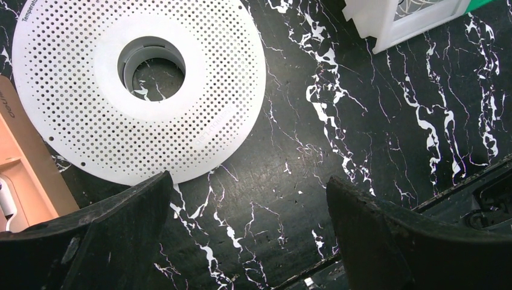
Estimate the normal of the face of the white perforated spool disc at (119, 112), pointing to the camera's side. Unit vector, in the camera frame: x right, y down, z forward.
[0.26, 0.02, -0.97]
